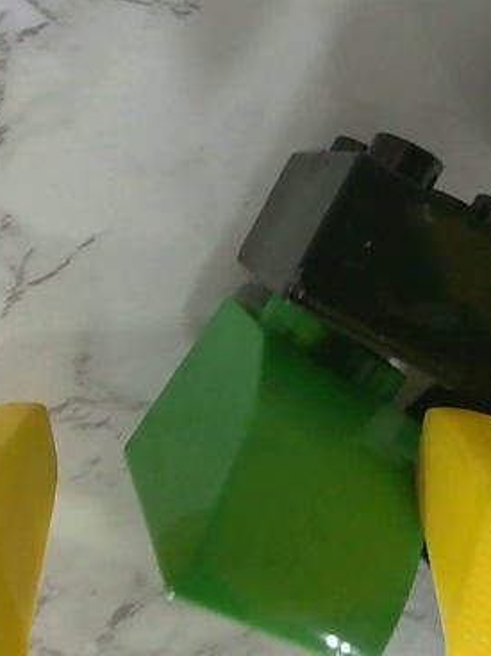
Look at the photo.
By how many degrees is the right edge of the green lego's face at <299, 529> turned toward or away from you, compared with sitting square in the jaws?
away by 21°
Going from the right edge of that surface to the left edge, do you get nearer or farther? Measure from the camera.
nearer
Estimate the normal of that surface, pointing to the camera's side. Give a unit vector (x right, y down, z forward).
x=0.37, y=-0.07, z=-0.93
